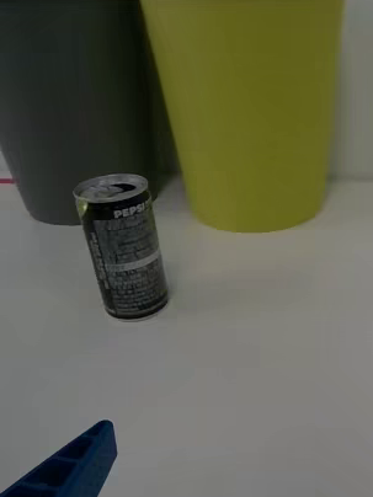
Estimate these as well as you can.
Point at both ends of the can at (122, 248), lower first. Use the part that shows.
(138, 319) and (107, 174)
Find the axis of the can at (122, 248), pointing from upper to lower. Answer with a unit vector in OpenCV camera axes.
(0.12, 0.90, 0.41)
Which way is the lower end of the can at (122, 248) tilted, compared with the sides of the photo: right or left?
right
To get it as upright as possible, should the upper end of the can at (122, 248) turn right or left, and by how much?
turn it 1° left
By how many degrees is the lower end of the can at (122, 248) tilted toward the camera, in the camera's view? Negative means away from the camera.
-24
